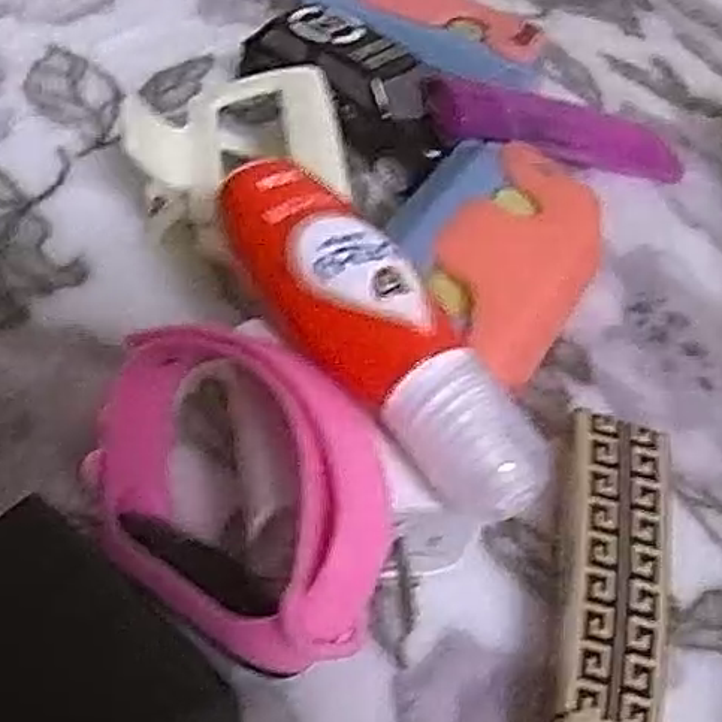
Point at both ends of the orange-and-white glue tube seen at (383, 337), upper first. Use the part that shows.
(225, 179) and (523, 512)

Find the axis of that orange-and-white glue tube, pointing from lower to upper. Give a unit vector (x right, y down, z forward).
x=-0.60, y=-0.70, z=0.38

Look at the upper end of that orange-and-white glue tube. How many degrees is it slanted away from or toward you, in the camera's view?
Away from me by 24 deg.

